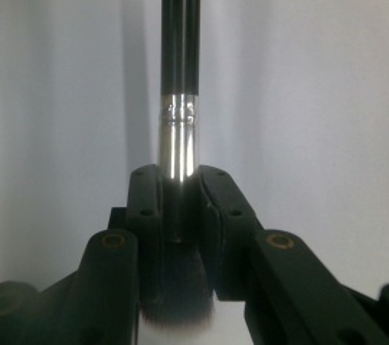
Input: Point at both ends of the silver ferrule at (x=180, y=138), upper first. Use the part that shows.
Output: (x=180, y=94) and (x=180, y=181)
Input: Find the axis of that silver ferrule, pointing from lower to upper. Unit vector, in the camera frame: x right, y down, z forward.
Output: x=0.01, y=-0.97, z=-0.26
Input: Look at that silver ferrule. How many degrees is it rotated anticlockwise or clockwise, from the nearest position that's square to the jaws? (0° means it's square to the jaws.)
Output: 2 degrees anticlockwise
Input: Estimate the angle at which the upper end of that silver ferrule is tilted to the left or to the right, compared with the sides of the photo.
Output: 0 degrees
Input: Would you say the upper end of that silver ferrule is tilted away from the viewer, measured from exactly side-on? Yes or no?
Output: no
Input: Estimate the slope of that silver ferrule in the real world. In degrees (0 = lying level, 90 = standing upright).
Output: 22 degrees
